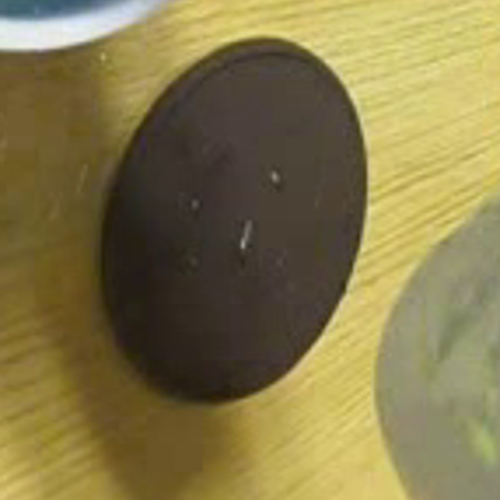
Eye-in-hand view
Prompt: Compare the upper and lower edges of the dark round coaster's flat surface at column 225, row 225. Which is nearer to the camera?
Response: The upper edge.

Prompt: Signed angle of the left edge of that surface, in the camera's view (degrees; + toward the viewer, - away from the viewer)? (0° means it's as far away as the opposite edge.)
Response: 46

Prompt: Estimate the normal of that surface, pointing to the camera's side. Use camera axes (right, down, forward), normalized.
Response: (0.72, 0.19, -0.67)

